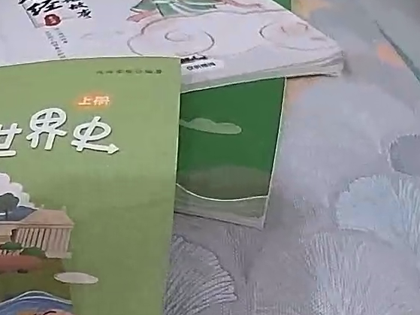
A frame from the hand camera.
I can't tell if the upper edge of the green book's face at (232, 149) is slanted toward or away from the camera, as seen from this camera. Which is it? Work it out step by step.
Normal (right, down, forward): x=0.07, y=-0.71, z=-0.70
Result: Away from the camera
